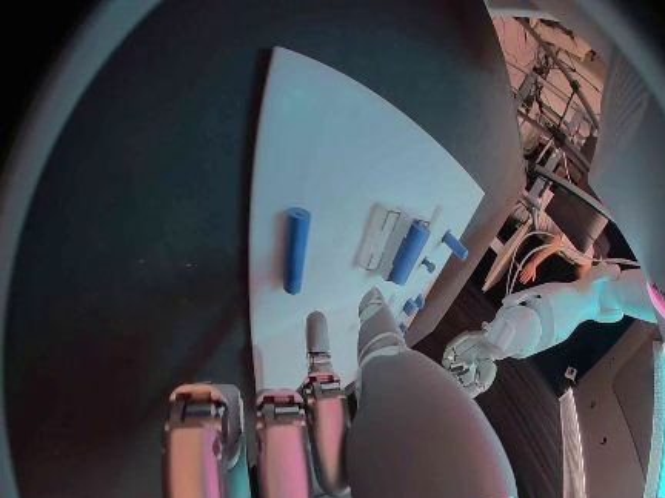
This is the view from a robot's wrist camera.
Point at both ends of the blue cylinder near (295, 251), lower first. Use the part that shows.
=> (291, 294) and (300, 208)
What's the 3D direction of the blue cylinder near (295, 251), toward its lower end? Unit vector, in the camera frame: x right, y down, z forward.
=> [-0.22, 0.84, 0.49]
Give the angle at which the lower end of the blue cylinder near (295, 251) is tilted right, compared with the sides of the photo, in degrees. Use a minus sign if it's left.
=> -6
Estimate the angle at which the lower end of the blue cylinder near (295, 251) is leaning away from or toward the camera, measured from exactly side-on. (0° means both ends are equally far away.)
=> away by 32°
